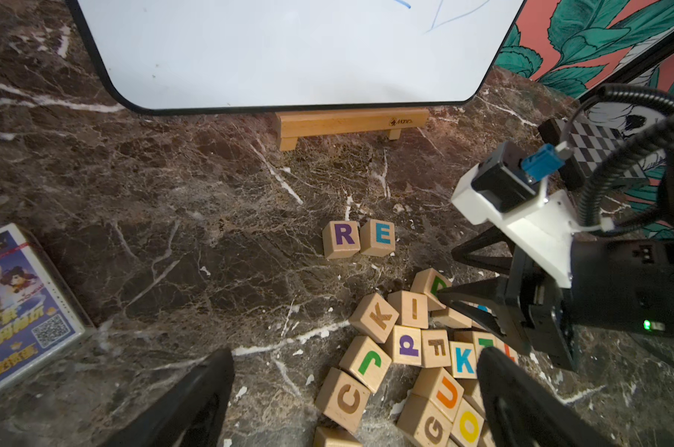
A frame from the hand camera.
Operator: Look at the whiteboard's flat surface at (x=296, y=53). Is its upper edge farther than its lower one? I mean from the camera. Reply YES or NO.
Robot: NO
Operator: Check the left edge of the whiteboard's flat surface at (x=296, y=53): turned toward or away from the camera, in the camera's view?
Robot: toward the camera
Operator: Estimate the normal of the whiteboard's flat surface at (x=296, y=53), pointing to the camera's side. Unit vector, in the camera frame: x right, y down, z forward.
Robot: (0.43, 0.71, -0.55)
